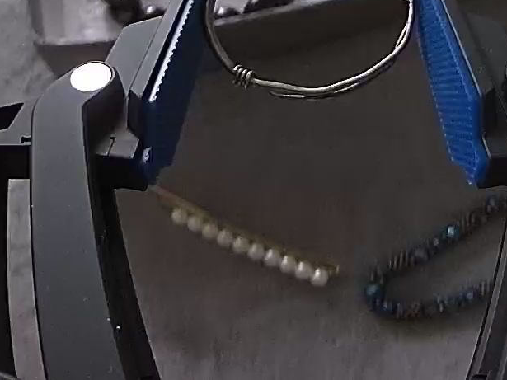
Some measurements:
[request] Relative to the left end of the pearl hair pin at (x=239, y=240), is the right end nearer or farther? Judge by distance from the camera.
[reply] Nearer
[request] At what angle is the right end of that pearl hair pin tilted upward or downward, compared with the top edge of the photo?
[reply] Downward by 25°
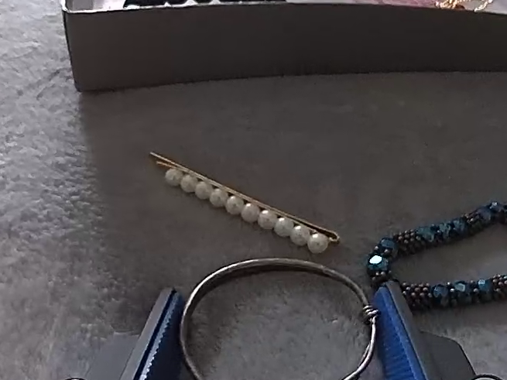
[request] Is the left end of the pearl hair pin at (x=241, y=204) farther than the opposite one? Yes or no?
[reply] Yes
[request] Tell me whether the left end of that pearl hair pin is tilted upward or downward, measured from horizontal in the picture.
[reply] Upward
